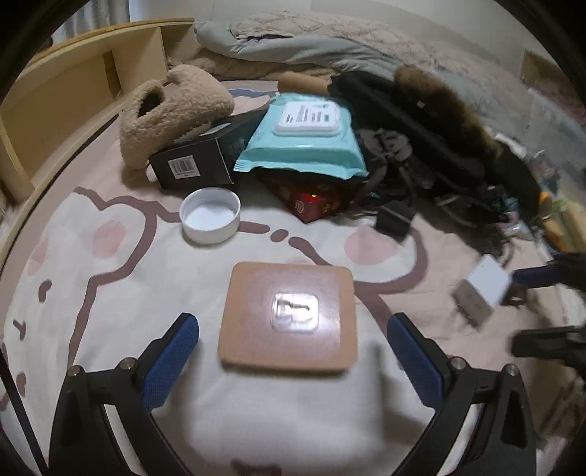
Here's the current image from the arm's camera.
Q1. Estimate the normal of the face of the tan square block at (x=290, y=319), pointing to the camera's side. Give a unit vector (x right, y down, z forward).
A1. [0.01, -0.60, -0.80]

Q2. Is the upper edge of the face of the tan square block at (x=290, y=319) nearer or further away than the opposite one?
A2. Further away.

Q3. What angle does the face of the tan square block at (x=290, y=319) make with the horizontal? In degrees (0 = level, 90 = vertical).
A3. 3 degrees.

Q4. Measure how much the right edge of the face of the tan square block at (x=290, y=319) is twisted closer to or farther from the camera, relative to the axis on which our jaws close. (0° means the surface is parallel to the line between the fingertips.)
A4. Closer to the camera by 1 degree.

